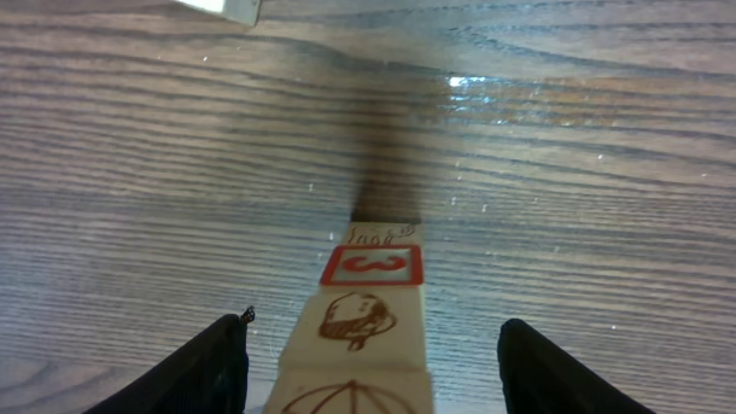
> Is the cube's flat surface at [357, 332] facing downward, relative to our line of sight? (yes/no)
no
